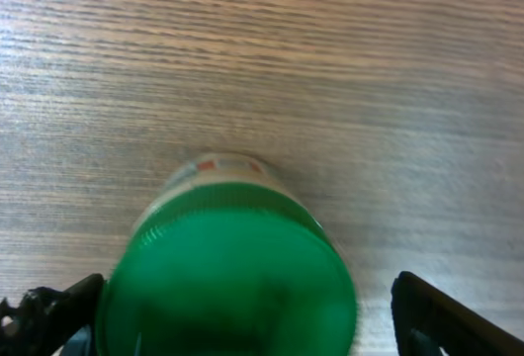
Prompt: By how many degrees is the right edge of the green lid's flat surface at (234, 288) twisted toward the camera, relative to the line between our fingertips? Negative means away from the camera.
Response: -6

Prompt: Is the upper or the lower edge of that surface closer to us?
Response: Upper

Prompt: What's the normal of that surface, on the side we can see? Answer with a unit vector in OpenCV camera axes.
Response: (0.13, 0.24, -0.96)

